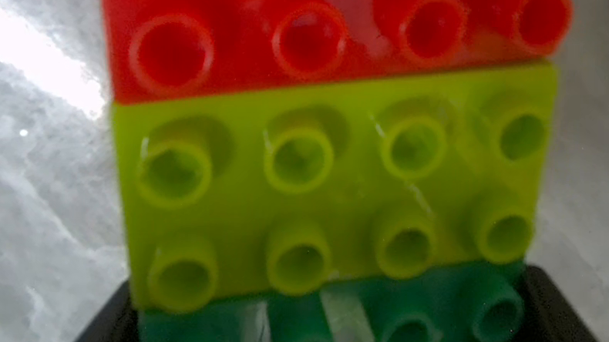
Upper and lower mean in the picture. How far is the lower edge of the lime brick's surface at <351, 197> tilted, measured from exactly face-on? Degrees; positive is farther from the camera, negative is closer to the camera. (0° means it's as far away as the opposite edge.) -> 36
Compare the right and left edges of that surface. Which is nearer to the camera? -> the left edge
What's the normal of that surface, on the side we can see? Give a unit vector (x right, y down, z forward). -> [0.17, 0.54, -0.82]
